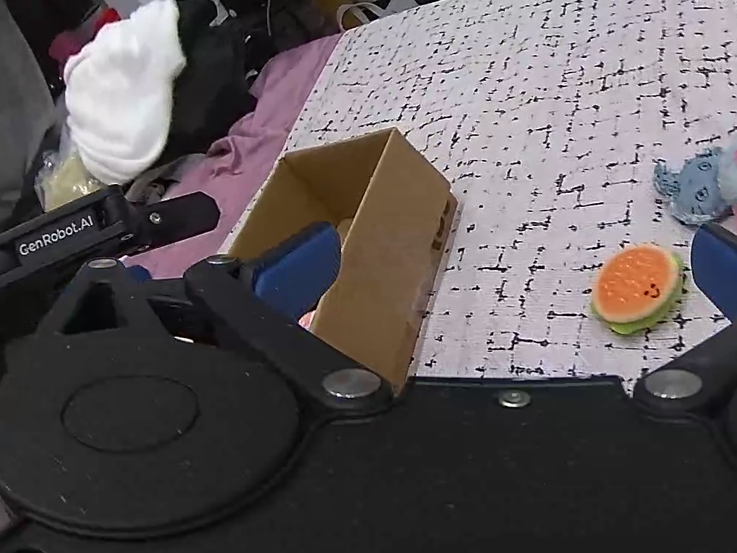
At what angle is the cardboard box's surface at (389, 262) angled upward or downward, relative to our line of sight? 7° up
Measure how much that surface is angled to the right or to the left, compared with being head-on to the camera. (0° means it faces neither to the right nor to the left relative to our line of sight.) 46° right
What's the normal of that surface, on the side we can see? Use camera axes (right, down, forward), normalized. [0.69, -0.06, -0.72]
